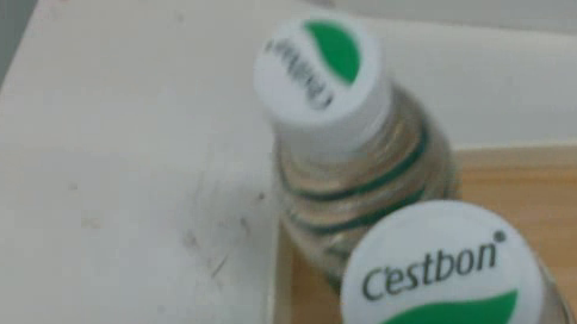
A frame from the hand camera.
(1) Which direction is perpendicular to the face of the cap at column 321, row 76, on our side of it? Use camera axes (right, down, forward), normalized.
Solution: [-0.24, -0.38, -0.89]
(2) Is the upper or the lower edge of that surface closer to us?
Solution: Lower
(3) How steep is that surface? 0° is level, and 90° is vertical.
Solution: 4°
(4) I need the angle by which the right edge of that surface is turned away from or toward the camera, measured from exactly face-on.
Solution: 13° toward
